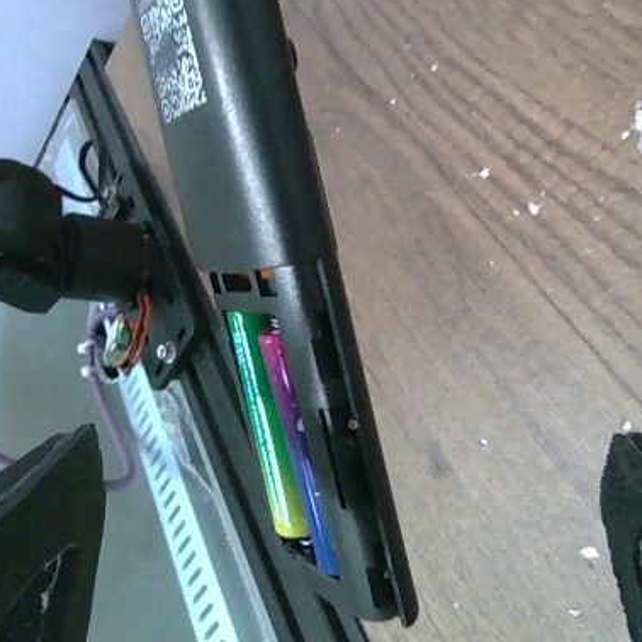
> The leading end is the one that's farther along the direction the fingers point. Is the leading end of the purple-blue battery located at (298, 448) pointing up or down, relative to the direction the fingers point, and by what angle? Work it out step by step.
Ends: upper (268, 331); lower (331, 577)
Axis, lower to upper (right, down, forward): x=-0.24, y=-0.96, z=-0.16
Fingers: x=0.07, y=-0.54, z=0.84
Result: 68° up
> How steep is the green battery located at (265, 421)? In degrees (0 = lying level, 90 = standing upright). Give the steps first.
Ends: lower (295, 540); upper (237, 310)
Axis, upper to lower (right, down, forward): x=0.24, y=0.96, z=0.13
Up: x=-0.75, y=-0.08, z=-0.66
Result: 20°
